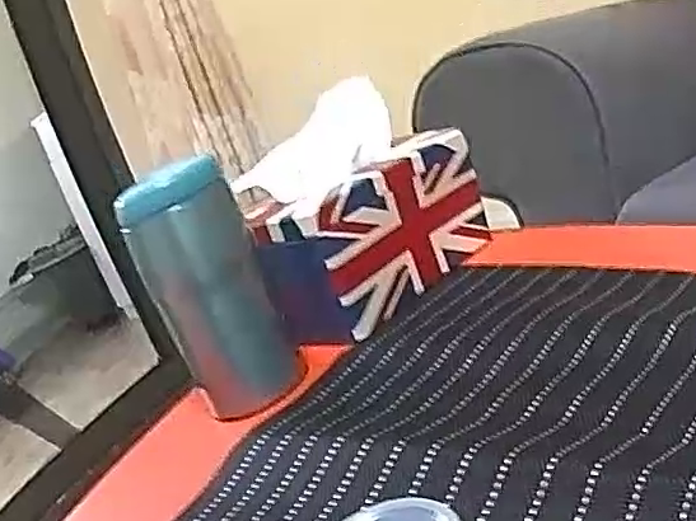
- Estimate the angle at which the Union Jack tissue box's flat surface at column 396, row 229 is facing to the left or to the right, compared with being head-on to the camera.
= To the right by 48°.
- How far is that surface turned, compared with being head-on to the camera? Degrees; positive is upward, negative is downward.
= 4
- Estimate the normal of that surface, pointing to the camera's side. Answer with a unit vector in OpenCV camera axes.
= [0.70, -0.04, -0.71]
